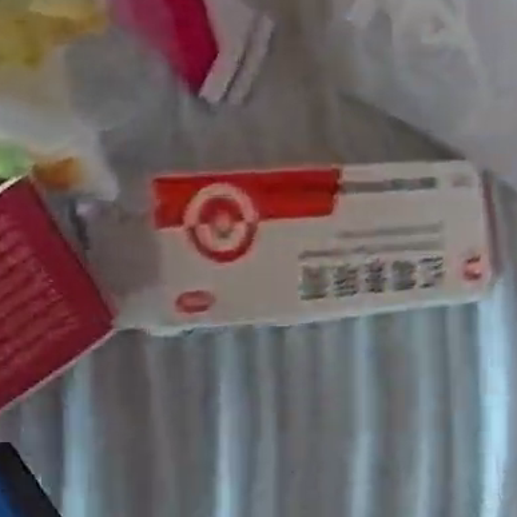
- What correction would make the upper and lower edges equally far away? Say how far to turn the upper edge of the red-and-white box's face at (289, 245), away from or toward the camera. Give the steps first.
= Normal (right, down, forward): x=0.32, y=-0.10, z=-0.94
Result: turn it toward the camera by 7°
